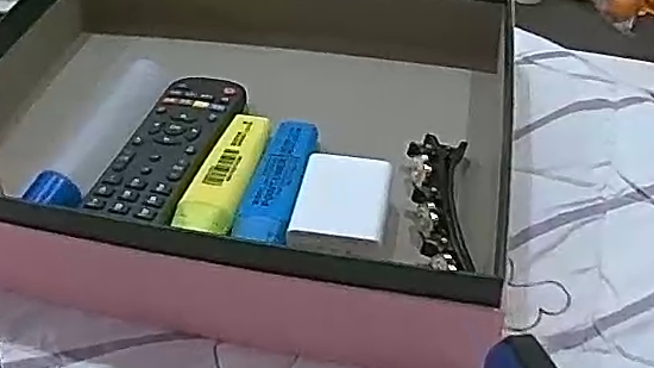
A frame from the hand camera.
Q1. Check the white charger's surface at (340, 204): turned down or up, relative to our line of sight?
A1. Up.

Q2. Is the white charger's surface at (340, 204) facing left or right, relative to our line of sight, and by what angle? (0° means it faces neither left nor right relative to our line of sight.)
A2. 0 degrees.

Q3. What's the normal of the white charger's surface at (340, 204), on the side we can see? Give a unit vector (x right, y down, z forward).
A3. x=-0.01, y=-0.73, z=-0.68

